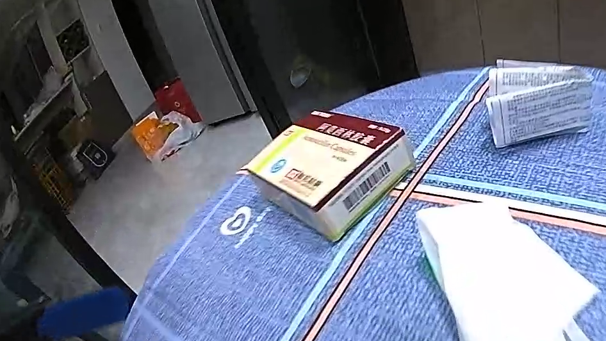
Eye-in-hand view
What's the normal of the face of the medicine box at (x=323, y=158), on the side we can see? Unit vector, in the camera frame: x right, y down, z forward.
(-0.46, -0.74, -0.48)
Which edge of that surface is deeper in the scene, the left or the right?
left
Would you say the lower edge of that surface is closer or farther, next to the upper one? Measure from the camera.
closer
